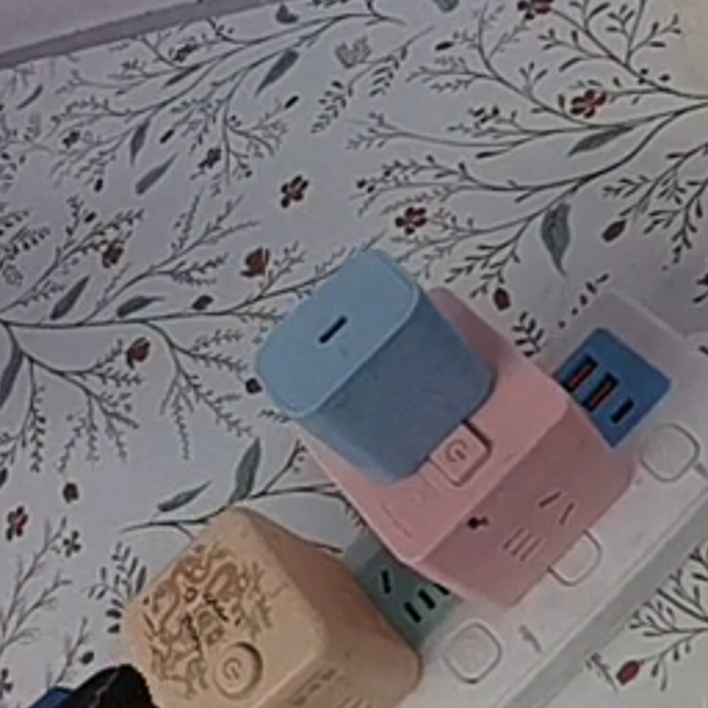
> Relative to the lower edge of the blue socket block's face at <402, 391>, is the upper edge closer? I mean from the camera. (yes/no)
yes
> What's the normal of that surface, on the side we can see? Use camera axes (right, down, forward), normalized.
x=0.49, y=0.51, z=-0.71
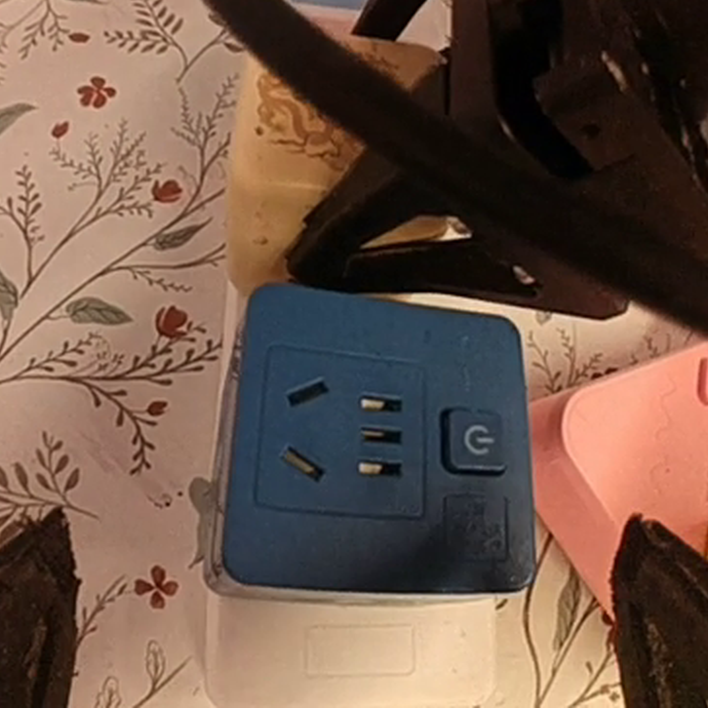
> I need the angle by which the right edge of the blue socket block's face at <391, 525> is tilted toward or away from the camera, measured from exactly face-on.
15 degrees away from the camera
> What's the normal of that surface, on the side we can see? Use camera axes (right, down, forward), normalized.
x=0.20, y=-0.33, z=-0.92
